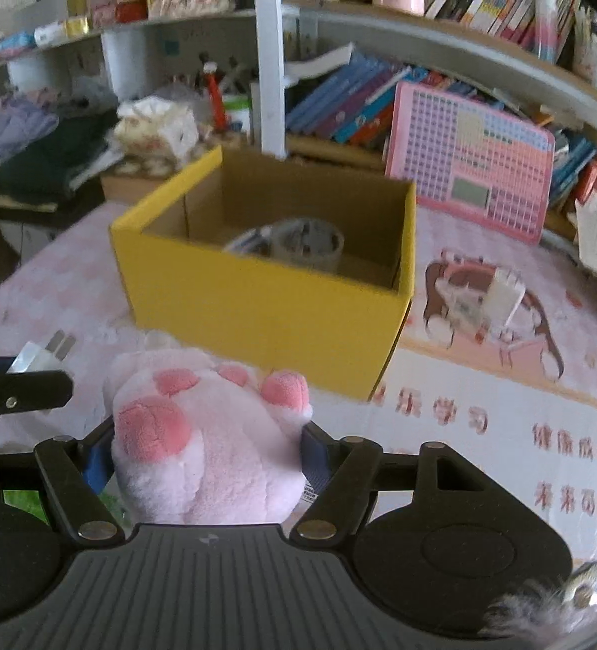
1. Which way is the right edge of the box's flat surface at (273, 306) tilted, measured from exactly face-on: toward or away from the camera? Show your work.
Normal (right, down, forward): [-0.29, 0.67, -0.69]
Result: toward the camera
